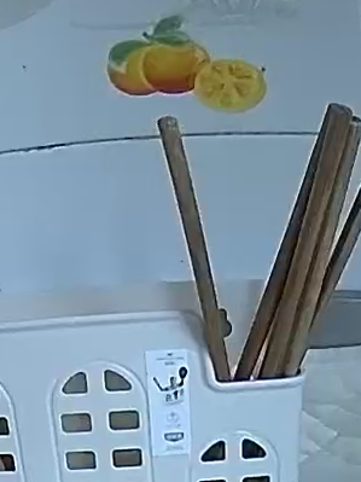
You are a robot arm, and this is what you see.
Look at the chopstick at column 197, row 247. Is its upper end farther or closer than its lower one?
closer
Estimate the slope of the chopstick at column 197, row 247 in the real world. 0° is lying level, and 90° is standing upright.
63°
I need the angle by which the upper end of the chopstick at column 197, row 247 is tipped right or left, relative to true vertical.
left by 7°
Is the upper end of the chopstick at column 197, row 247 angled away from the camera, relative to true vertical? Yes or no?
no
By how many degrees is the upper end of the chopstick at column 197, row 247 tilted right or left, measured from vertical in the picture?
left by 12°
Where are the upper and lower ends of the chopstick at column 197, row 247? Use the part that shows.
column 166, row 116 and column 223, row 381
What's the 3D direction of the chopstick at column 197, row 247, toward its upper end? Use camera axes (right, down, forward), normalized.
(-0.17, -0.81, -0.56)
